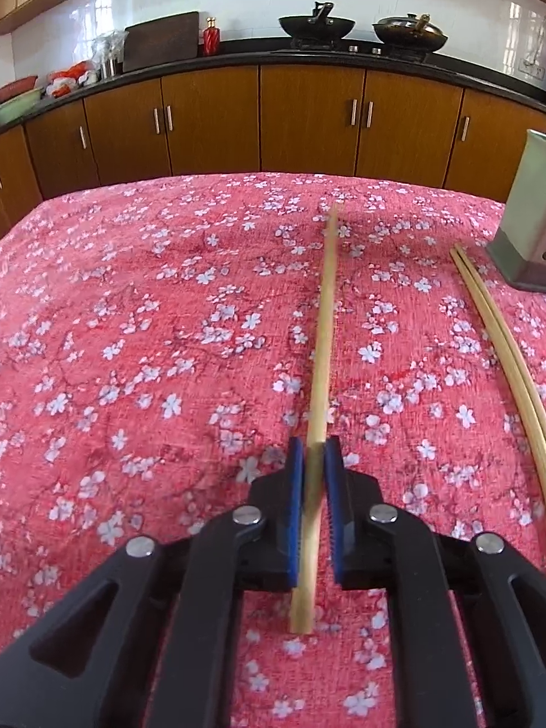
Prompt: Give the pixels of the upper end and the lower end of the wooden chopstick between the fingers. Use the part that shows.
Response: <332, 203> and <302, 633>

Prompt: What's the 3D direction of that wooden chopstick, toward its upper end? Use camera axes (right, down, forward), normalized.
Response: (0.14, -0.77, 0.62)

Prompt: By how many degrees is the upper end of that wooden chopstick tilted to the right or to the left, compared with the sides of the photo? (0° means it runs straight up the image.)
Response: 4 degrees right

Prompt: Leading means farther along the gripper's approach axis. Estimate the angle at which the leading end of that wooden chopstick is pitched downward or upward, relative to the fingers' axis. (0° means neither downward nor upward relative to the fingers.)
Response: 36 degrees up

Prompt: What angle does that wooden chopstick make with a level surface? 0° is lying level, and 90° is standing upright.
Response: 1 degree

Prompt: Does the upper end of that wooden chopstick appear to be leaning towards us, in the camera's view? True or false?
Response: false

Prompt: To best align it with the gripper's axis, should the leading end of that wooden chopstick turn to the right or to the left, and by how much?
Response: turn it 5 degrees left

